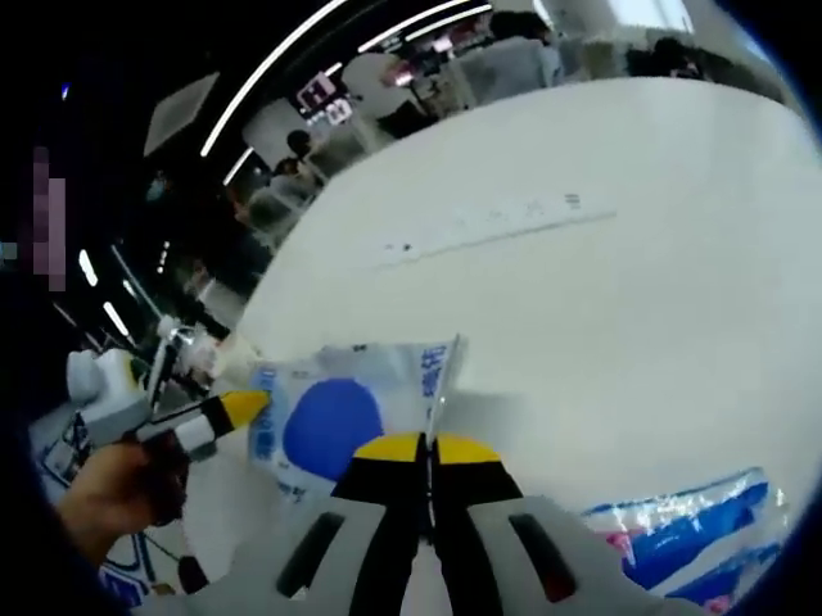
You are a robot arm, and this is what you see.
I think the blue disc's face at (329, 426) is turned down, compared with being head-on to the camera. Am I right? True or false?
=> False.
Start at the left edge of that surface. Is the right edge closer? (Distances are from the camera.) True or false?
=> True.
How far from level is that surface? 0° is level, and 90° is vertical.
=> 5 degrees.
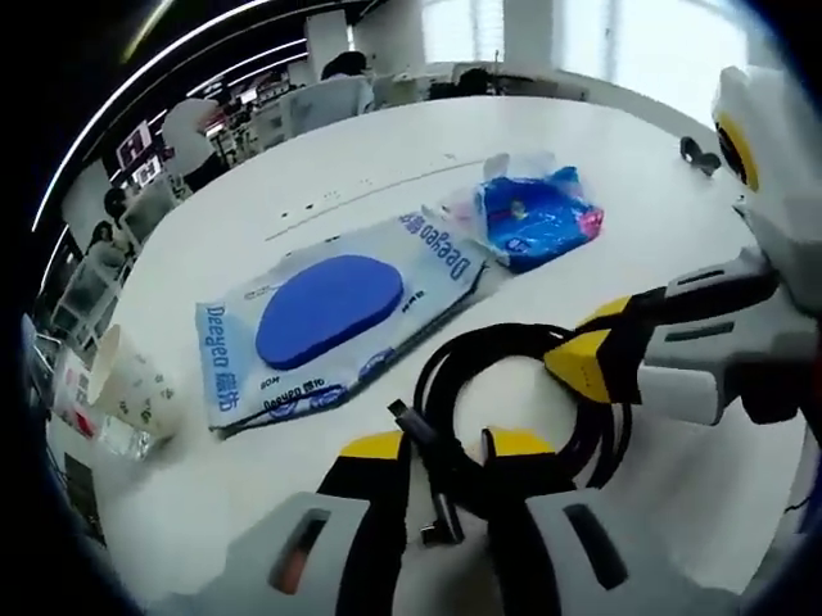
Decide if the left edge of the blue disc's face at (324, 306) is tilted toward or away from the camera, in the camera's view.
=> Away from the camera.
